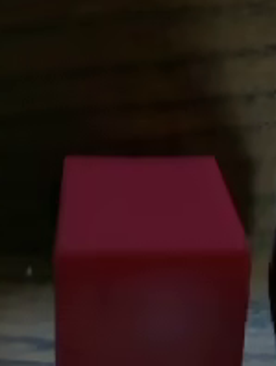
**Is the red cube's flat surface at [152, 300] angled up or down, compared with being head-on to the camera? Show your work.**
Normal (right, down, forward): (0.06, 0.40, -0.91)
Result: Down.

